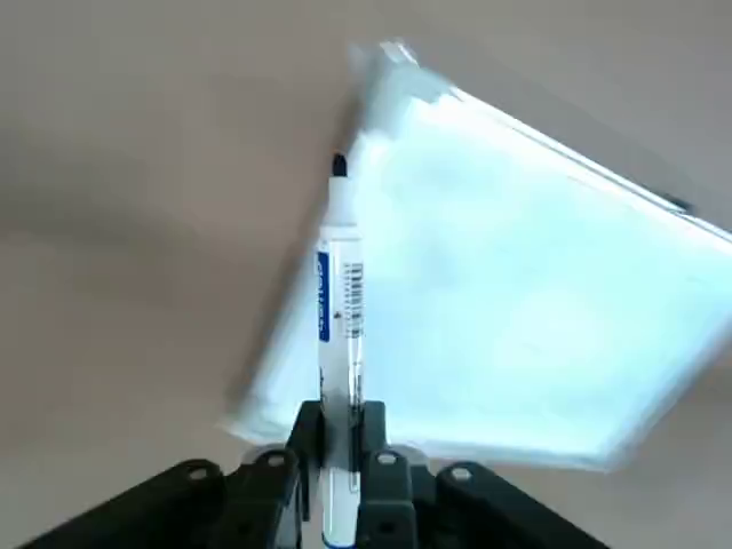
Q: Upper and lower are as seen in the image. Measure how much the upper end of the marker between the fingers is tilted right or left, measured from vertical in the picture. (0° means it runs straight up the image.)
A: 0 degrees
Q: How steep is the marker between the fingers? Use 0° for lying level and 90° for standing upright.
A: 28 degrees
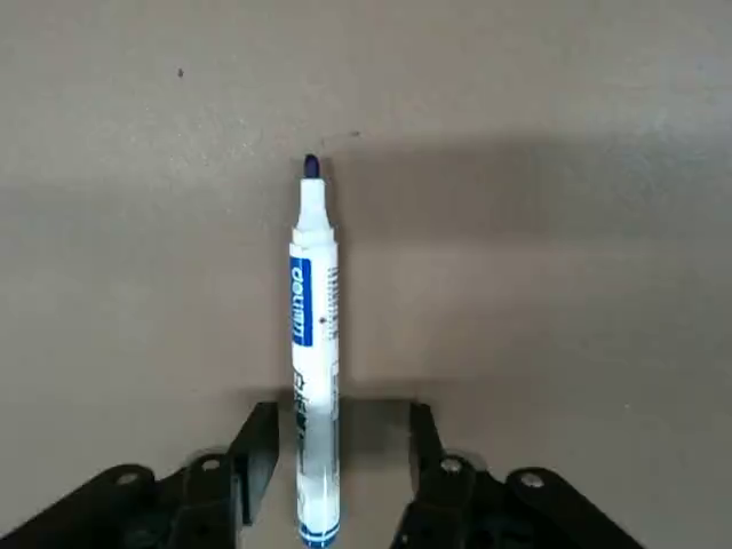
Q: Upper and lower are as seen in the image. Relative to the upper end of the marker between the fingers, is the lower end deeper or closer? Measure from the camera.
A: deeper
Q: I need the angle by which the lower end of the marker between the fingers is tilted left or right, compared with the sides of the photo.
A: right by 1 degree
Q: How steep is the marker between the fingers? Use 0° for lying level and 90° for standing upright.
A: 2 degrees
